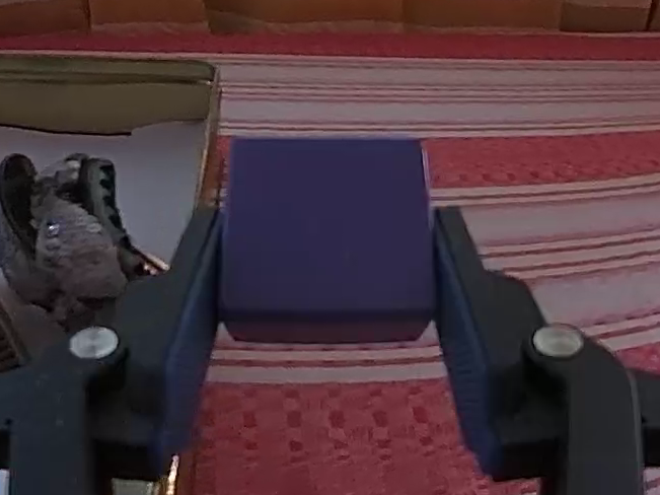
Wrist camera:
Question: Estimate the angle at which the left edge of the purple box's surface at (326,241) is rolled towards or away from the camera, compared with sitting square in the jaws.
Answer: 1° away from the camera

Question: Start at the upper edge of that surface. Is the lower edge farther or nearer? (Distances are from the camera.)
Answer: Nearer

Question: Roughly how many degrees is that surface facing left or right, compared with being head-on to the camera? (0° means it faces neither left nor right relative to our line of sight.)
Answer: 0°

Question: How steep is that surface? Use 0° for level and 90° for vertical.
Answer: 27°

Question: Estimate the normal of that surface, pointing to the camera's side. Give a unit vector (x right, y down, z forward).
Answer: [0.01, -0.39, -0.92]

